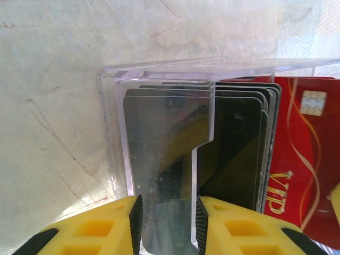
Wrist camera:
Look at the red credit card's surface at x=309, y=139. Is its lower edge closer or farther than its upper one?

farther

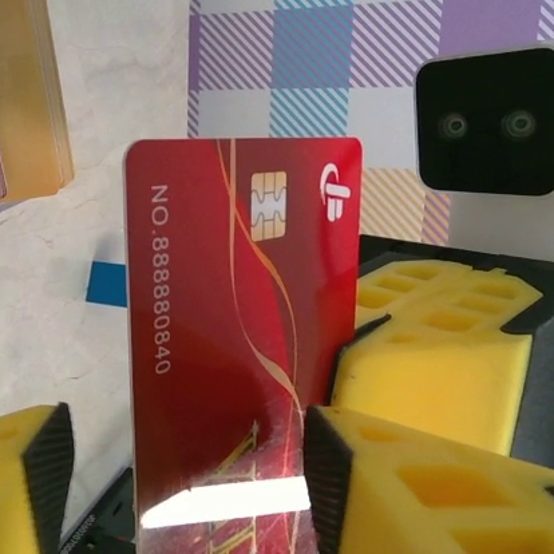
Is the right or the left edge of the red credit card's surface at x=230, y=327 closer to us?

the left edge

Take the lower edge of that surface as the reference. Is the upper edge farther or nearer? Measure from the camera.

nearer

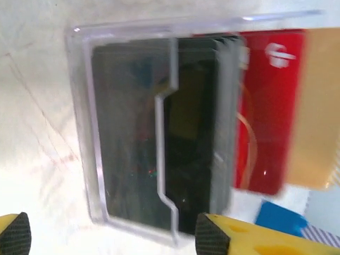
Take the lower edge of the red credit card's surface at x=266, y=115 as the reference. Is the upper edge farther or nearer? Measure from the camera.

nearer

